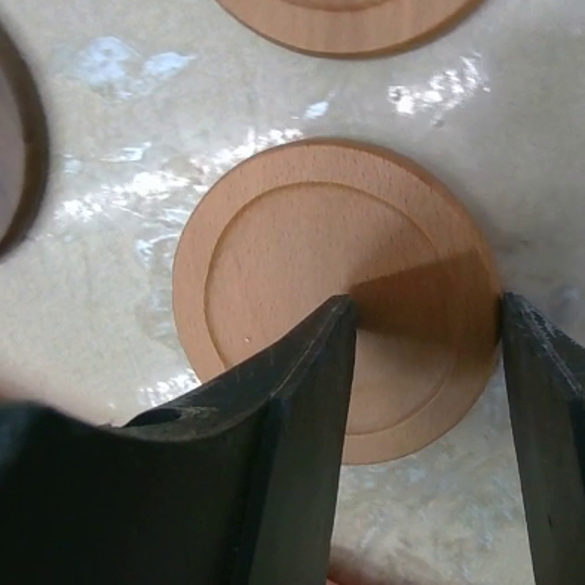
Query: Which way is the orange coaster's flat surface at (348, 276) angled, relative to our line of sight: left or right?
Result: left
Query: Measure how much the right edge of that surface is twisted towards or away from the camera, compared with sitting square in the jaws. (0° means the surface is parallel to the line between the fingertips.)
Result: 9 degrees towards the camera
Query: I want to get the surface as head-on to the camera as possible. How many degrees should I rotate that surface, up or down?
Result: turn it 16 degrees up
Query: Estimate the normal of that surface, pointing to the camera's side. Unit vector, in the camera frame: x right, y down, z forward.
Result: (-0.37, 0.29, -0.88)
